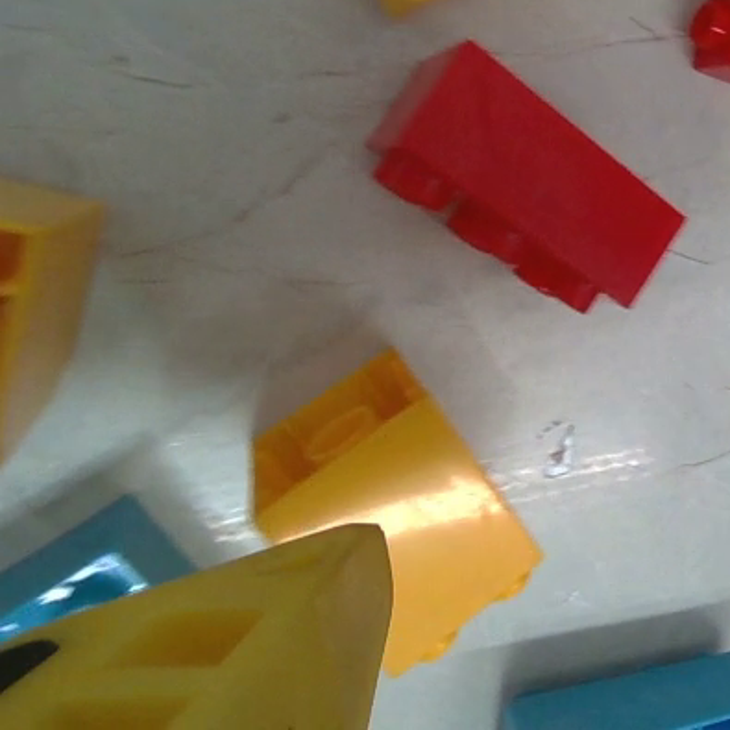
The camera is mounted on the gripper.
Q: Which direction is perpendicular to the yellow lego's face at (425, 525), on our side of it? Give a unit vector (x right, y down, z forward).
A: (0.13, 0.27, -0.95)
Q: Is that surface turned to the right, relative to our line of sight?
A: yep
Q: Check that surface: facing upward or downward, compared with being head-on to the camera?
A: down
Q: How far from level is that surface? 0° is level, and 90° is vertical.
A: 1°
